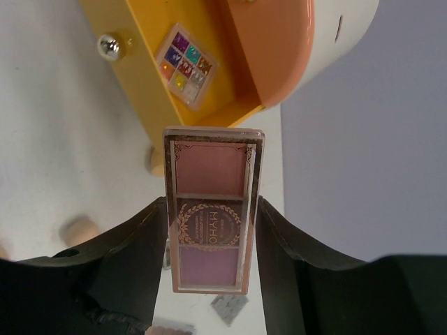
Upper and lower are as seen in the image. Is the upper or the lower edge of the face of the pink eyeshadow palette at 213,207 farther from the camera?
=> the lower edge
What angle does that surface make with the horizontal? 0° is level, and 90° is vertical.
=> 46 degrees
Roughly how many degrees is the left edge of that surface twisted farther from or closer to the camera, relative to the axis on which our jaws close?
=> farther from the camera by 2 degrees
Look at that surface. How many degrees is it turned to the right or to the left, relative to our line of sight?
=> to the left by 5 degrees
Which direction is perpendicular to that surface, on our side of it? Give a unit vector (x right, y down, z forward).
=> [-0.05, 0.43, -0.90]
